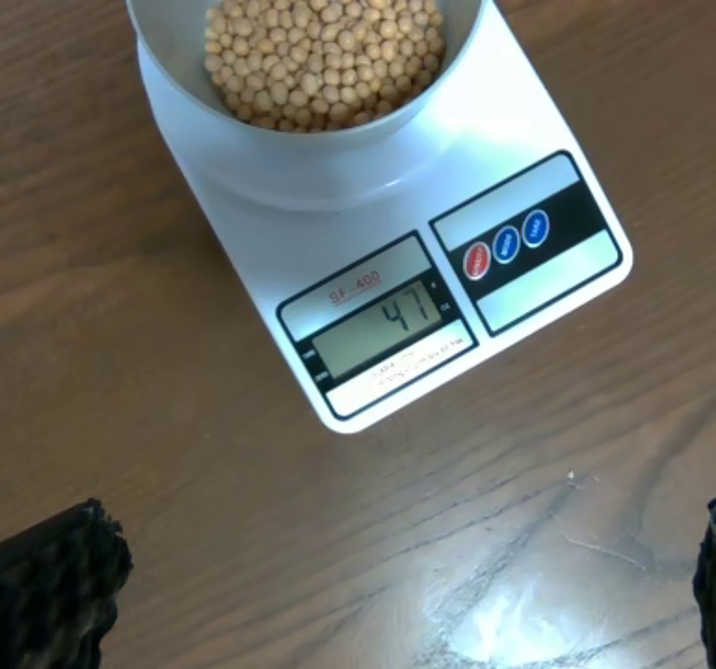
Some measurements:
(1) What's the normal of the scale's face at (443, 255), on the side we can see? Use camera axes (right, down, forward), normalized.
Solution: [-0.02, 0.00, -1.00]
